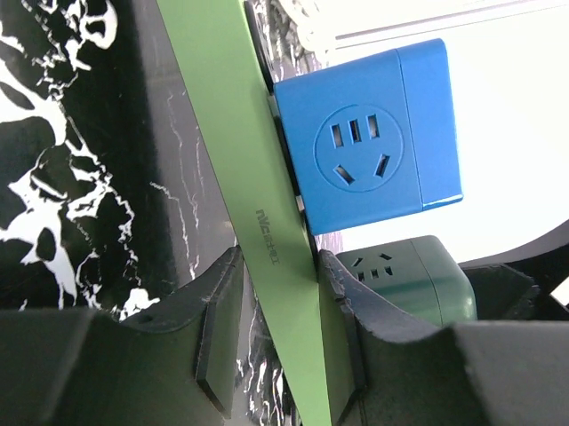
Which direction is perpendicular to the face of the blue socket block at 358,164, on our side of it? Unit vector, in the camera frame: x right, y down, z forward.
x=-0.06, y=0.30, z=-0.95
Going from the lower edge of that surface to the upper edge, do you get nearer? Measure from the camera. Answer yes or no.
Yes
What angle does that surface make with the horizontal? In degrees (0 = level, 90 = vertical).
78 deg
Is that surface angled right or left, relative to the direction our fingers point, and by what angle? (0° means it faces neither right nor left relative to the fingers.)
4 deg left
